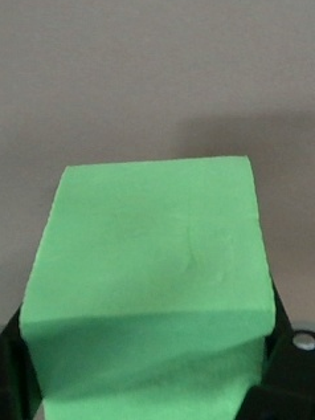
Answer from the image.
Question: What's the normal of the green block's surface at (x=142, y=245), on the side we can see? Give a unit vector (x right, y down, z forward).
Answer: [-0.07, -0.79, -0.61]

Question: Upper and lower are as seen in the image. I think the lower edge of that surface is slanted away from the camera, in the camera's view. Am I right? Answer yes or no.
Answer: no

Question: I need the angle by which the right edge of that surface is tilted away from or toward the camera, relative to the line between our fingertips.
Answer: 2° toward

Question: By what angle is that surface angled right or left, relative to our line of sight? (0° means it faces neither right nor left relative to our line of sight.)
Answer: 8° left

